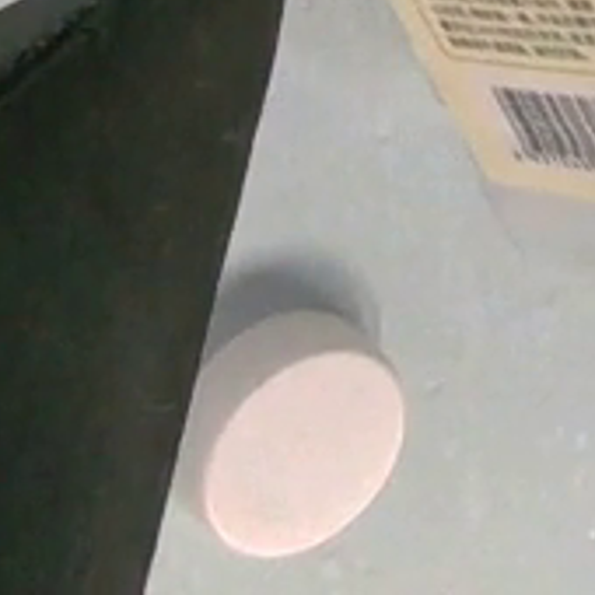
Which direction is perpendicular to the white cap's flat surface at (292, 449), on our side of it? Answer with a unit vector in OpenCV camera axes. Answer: x=0.38, y=0.46, z=-0.80
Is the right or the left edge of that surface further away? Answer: right
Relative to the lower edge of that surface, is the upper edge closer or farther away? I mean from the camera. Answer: closer
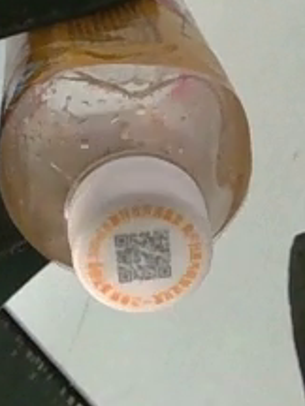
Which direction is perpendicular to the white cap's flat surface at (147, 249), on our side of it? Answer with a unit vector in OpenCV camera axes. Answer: x=0.11, y=0.43, z=-0.90
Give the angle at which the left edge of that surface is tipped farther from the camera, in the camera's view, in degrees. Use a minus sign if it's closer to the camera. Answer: -7
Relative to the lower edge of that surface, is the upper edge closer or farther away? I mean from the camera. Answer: closer
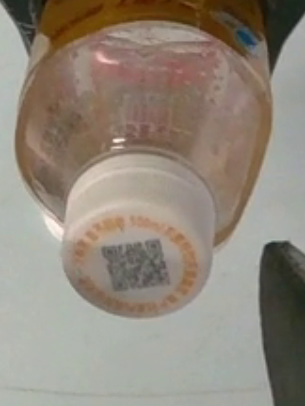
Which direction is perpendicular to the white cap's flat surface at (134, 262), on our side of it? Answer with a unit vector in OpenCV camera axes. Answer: x=0.00, y=0.55, z=-0.83
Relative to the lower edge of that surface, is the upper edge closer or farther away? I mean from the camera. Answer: closer
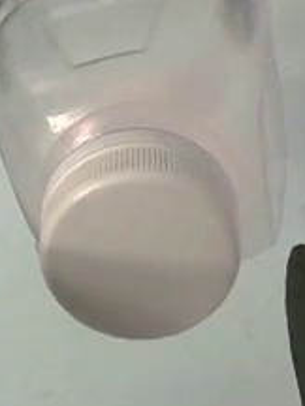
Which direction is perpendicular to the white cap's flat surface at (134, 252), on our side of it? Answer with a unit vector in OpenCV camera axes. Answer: x=-0.01, y=0.42, z=-0.91
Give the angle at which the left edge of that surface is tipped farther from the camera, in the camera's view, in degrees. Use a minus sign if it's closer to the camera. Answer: 2
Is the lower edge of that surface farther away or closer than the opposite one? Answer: farther away
